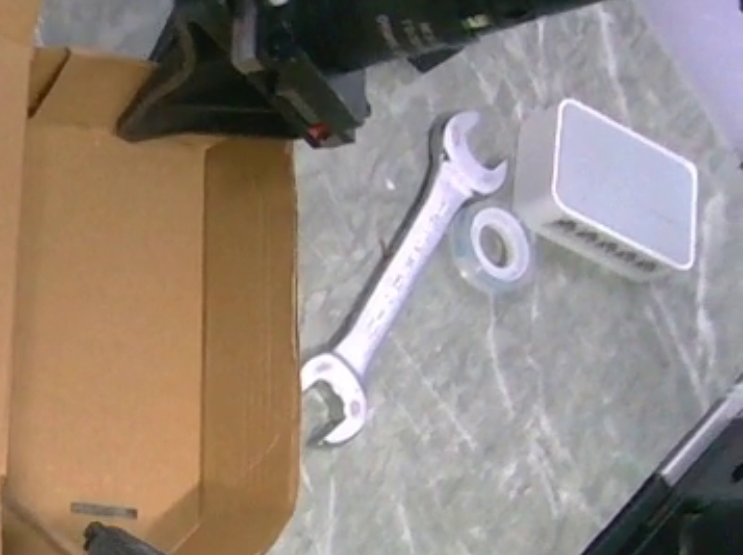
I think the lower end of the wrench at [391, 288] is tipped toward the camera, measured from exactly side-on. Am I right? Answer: Yes
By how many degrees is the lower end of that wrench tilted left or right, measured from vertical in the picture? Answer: Left by 31°
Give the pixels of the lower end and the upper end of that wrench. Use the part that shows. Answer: [302, 439] and [493, 116]
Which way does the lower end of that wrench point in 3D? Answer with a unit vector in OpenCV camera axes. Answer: [-0.34, 0.65, -0.68]
